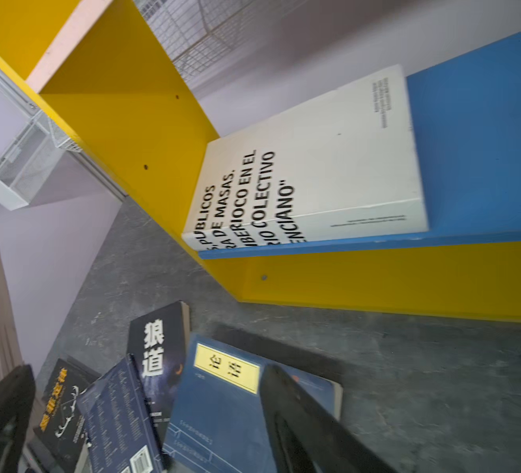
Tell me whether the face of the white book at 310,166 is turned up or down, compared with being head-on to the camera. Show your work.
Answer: Normal (right, down, forward): x=-0.41, y=-0.51, z=-0.75
Result: up
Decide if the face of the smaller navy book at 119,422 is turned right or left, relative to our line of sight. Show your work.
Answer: Normal (right, down, forward): x=-0.34, y=-0.56, z=-0.76
Result: left
